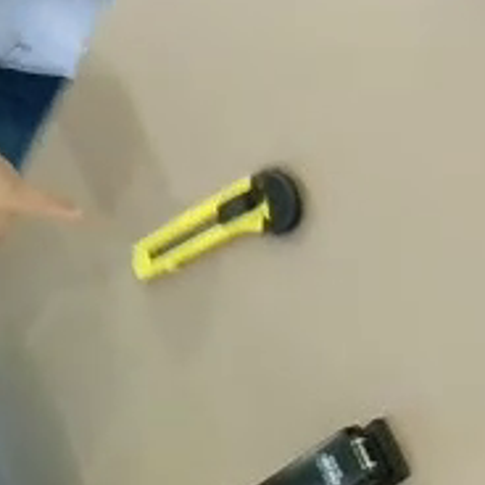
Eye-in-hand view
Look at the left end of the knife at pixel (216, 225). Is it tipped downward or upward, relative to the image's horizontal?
Downward.
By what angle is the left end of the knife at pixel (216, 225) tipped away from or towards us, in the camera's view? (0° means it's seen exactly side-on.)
48° away from us.
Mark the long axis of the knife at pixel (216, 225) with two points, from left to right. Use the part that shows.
(131, 265) and (302, 186)
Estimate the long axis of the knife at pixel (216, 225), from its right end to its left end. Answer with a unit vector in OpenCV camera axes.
[-0.63, 0.27, 0.73]
